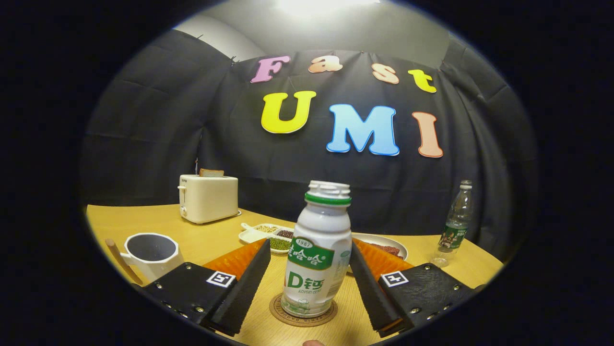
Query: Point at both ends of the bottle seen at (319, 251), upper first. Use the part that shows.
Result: (330, 182) and (303, 317)
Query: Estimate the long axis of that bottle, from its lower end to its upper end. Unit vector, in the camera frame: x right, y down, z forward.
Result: [0.12, -0.99, 0.12]
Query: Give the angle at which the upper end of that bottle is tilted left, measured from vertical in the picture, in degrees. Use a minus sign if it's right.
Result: -11
